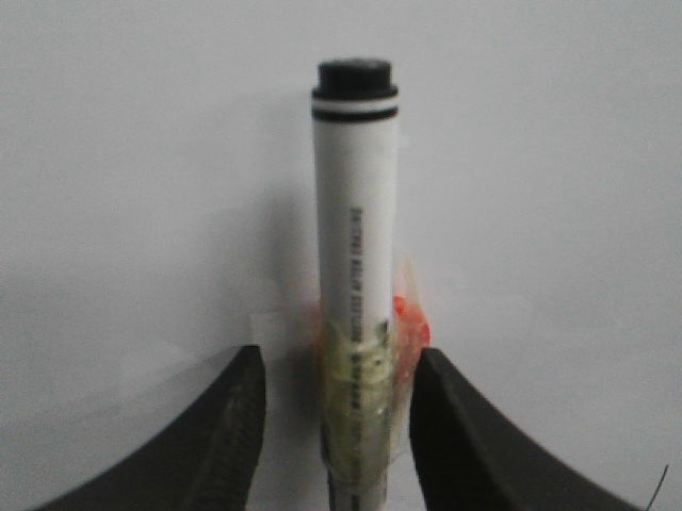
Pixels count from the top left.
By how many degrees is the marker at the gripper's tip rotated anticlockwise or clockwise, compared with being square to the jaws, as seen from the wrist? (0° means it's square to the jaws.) 3° anticlockwise.
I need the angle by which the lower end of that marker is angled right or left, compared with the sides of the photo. 0°.
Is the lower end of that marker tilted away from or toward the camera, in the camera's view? Away.
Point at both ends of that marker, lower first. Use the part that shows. (356, 510) and (355, 58)
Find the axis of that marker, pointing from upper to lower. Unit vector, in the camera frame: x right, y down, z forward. (0.01, 0.91, 0.41)
